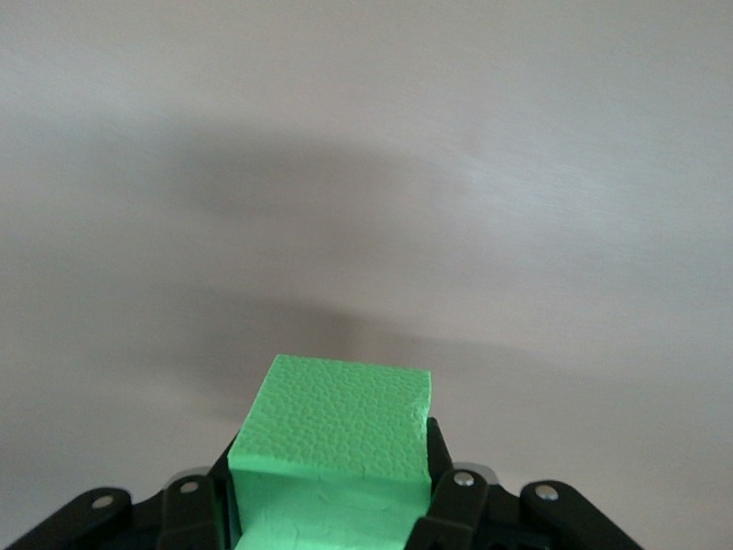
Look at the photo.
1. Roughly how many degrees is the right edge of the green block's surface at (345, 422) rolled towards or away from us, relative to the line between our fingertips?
Away from us by 6 degrees.
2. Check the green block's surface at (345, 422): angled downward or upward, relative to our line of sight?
Upward.
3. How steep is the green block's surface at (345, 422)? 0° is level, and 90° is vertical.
81 degrees.
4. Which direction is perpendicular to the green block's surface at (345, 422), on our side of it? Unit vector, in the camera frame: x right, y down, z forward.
x=0.09, y=-0.93, z=-0.36
